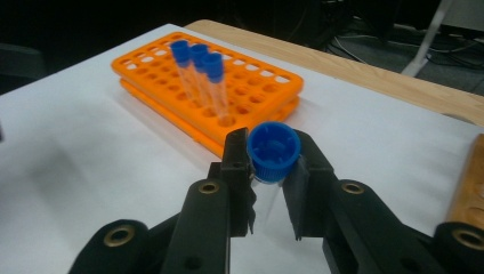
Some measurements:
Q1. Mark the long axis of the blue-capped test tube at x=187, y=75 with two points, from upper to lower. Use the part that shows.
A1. x=177, y=41 and x=196, y=106

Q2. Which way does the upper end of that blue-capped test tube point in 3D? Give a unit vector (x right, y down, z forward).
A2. x=-0.02, y=-0.50, z=-0.86

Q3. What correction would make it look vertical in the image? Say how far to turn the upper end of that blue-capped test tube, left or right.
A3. turn it right by 16°

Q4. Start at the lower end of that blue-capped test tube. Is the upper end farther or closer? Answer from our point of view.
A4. closer

